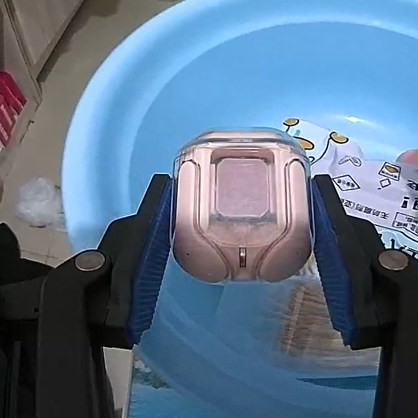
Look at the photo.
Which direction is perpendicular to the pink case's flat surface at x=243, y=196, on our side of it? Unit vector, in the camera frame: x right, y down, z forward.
[-0.07, -0.32, -0.94]
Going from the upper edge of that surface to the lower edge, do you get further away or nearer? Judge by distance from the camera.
Nearer.
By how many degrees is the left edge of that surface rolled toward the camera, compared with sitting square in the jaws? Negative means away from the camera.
-1
